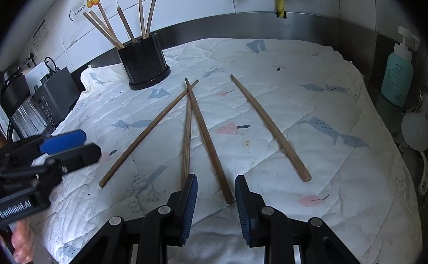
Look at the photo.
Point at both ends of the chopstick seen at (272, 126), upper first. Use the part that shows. (230, 74) and (308, 181)
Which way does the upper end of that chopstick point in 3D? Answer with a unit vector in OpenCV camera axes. [-0.20, -0.62, 0.76]
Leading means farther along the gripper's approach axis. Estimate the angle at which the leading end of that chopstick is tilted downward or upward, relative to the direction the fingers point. up by 26 deg
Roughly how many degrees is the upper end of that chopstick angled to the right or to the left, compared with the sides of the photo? left by 36 deg
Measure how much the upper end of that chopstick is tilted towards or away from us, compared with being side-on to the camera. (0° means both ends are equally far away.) away by 51 deg
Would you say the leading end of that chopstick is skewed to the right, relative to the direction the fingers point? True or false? false
